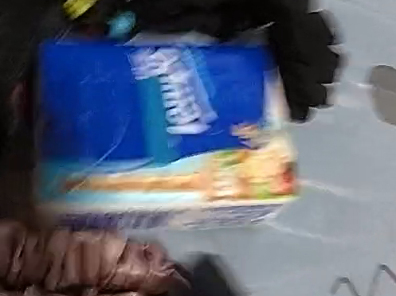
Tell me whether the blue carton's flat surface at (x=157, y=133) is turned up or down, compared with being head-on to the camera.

Up.

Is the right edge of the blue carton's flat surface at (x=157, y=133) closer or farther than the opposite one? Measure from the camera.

Farther.

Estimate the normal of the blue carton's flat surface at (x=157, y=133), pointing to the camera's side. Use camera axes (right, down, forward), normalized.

[0.27, -0.33, -0.90]

